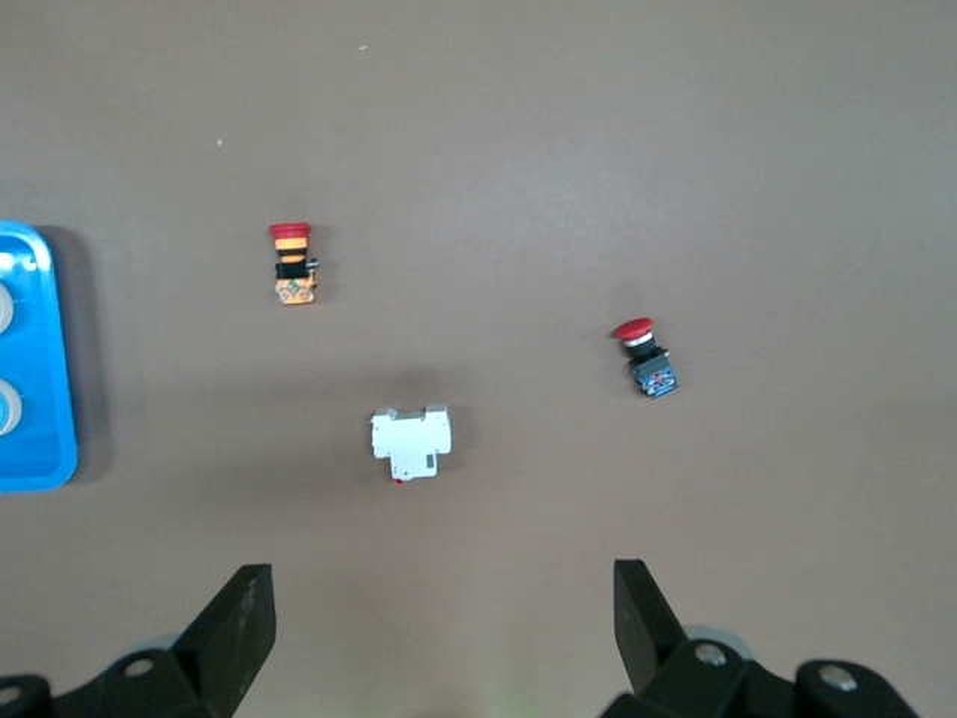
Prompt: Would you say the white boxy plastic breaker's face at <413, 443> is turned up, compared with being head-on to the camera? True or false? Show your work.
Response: Normal (right, down, forward): [0.04, 0.14, -0.99]
Result: false

